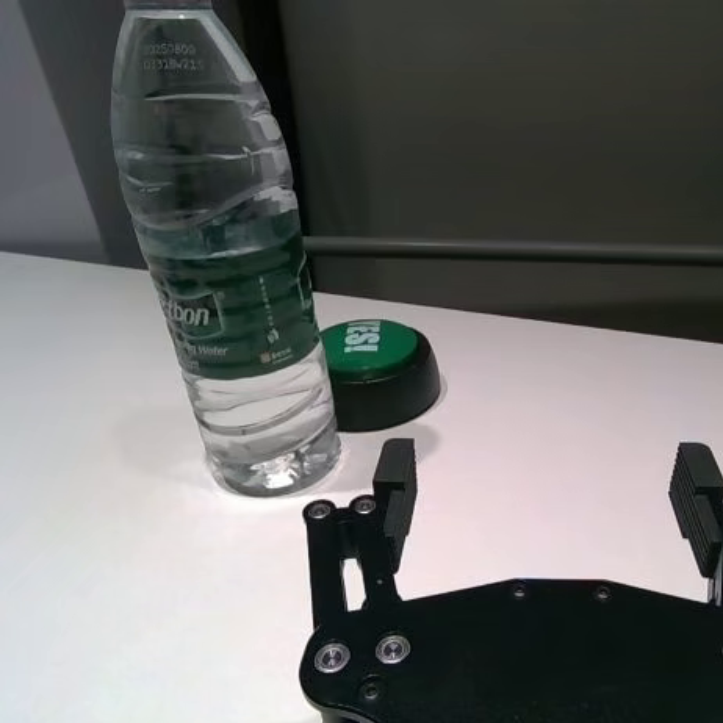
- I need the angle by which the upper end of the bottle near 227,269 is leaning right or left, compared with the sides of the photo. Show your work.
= Ends: upper 166,0; lower 278,494
Result: left by 13°
